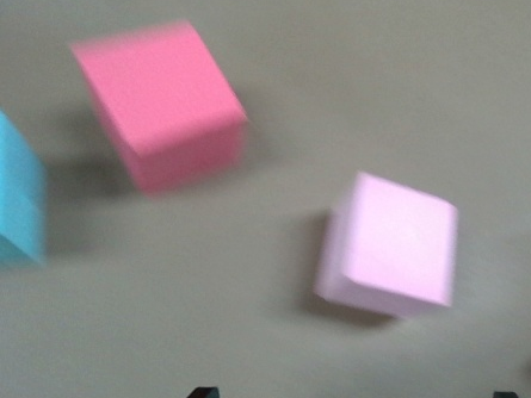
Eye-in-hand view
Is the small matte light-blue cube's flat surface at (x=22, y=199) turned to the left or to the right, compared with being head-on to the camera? To the right
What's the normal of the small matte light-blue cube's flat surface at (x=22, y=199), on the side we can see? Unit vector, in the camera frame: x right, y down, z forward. (0.99, -0.04, 0.13)
